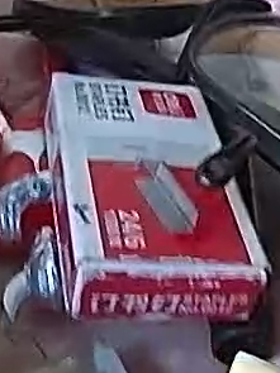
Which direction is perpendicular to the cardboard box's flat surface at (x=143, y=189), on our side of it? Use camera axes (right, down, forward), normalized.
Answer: [0.18, -0.77, -0.60]
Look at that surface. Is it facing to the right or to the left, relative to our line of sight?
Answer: to the right
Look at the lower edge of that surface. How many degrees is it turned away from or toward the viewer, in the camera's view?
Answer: 52 degrees toward the viewer
